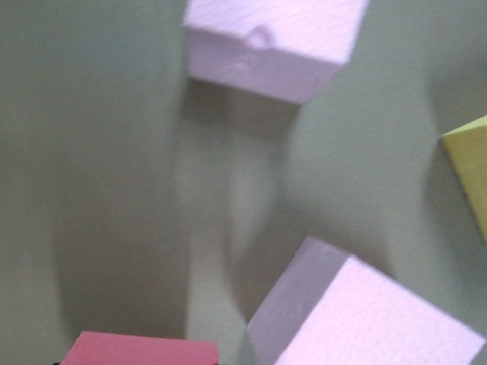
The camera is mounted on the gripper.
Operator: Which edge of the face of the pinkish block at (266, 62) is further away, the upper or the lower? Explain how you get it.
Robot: Normal (right, down, forward): x=-0.27, y=0.96, z=-0.07
Result: The lower edge
